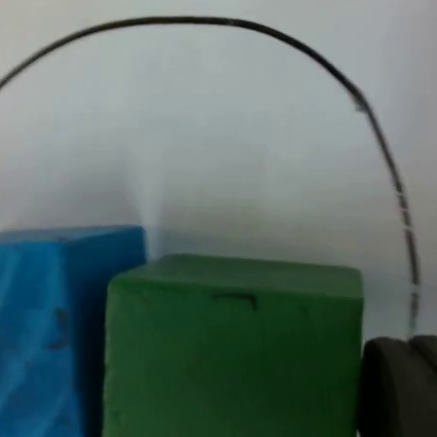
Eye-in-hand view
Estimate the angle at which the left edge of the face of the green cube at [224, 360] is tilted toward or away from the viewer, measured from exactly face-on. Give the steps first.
Normal (right, down, forward): (-0.16, 0.00, -0.99)
Result: 9 degrees away
